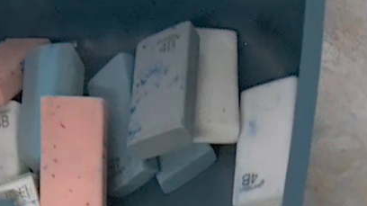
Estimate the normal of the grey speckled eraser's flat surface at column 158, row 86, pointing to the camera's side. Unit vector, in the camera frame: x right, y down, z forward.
(-0.47, -0.60, -0.65)
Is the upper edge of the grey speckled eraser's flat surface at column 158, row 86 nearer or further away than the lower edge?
Further away
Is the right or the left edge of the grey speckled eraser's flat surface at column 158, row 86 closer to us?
The right edge
